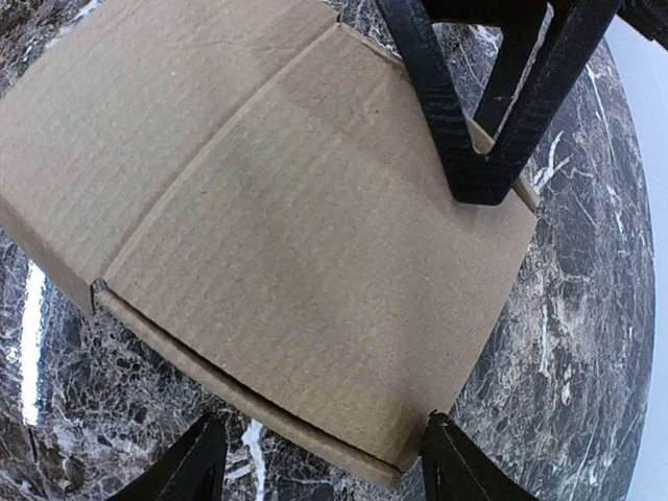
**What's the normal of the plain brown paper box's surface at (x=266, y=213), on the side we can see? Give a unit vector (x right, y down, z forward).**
(0.31, -0.10, -0.94)

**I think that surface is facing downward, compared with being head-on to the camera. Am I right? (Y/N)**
N

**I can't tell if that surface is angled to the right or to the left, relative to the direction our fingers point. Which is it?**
right

